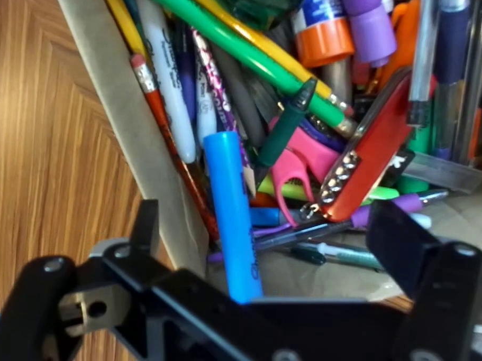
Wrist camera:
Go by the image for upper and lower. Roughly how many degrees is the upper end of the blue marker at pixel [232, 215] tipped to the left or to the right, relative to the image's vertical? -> 9° left.
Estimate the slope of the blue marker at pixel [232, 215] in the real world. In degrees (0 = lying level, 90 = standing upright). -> 20°.
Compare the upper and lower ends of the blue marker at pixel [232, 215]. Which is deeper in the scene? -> Lower.
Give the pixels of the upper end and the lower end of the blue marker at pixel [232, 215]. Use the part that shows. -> [219, 132] and [246, 303]
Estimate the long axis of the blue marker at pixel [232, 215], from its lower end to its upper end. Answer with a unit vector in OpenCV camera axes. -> x=-0.15, y=-0.98, z=-0.09
